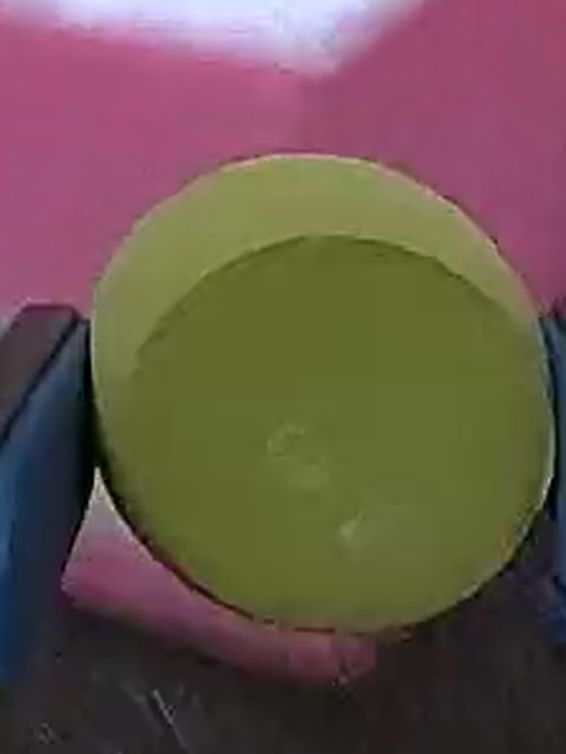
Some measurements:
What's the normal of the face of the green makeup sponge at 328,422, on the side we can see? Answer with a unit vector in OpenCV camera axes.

[0.00, 0.28, -0.96]

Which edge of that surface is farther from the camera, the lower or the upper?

Lower.

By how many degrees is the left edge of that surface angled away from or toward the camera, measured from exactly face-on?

1 degree toward.

